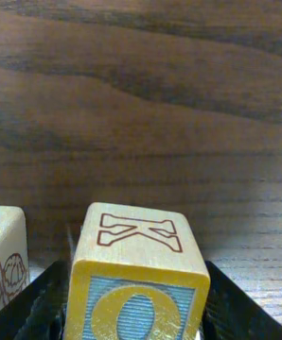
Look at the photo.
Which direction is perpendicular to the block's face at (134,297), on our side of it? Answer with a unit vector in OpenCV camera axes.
(0.05, 0.25, -0.97)
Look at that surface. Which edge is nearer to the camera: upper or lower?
Upper.
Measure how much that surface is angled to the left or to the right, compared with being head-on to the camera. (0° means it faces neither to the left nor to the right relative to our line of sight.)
Right by 2 degrees.
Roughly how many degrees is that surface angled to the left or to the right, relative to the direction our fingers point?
Right by 1 degree.
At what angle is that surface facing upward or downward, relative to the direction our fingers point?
Up by 12 degrees.
